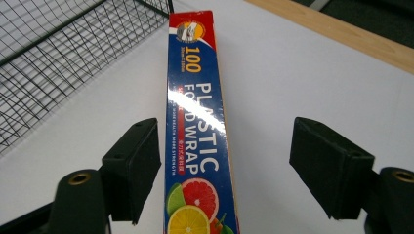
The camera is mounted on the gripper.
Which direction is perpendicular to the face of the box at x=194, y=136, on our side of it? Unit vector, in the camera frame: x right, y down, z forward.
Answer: x=-0.04, y=-0.47, z=-0.88
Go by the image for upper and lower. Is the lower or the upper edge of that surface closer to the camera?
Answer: the lower edge
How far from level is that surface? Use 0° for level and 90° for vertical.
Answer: 1 degree
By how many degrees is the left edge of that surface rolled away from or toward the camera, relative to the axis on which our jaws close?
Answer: 3 degrees away from the camera
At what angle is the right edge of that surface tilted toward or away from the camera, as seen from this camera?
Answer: 5 degrees toward the camera
